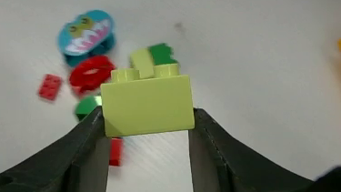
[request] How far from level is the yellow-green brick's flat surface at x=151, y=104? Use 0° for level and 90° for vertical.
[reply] 27°
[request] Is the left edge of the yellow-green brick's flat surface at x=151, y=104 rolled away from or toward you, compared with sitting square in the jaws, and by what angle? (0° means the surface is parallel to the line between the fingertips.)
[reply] away by 3°
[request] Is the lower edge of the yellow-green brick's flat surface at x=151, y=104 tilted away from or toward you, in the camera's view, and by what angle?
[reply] away by 6°
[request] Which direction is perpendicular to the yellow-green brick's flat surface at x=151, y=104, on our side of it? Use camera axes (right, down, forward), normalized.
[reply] [-0.01, 0.09, -1.00]
